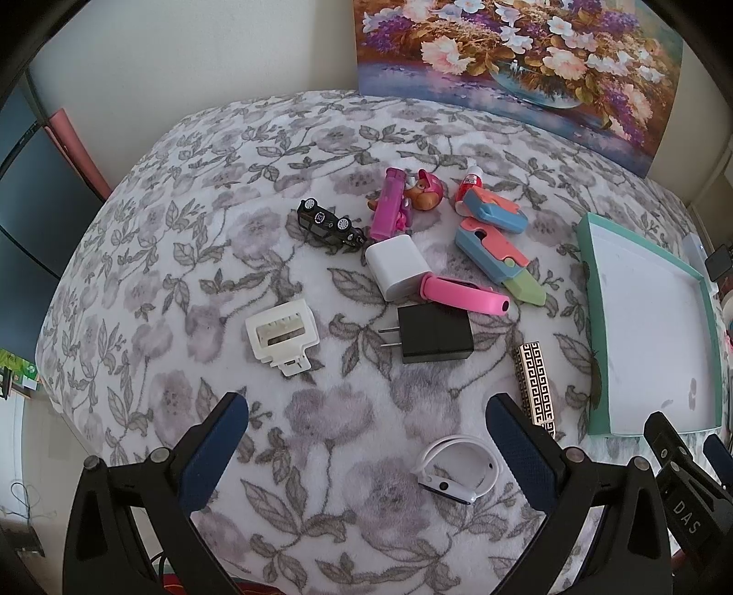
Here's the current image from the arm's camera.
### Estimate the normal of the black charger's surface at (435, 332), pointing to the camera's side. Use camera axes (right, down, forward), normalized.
(-0.18, -0.44, -0.88)

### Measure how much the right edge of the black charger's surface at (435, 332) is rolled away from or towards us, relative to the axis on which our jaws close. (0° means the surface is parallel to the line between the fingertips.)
11° towards.

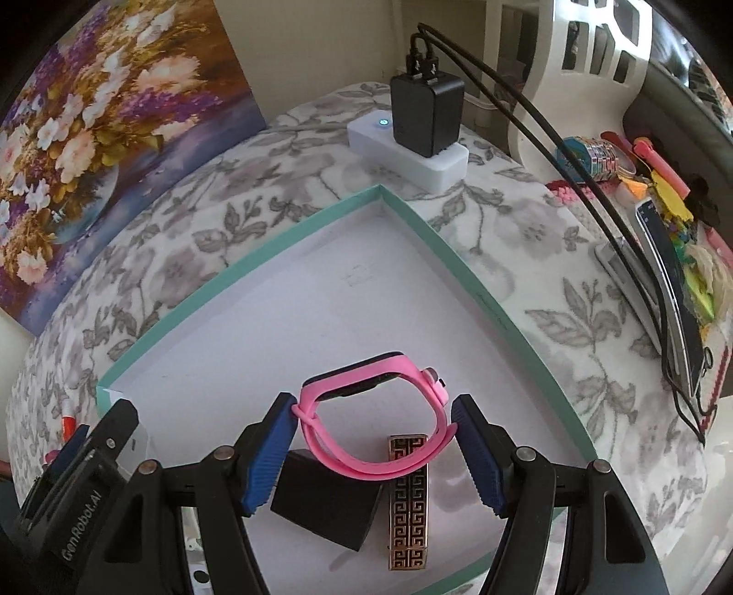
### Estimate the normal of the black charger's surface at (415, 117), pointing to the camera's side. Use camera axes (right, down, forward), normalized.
(-0.69, 0.69, -0.21)

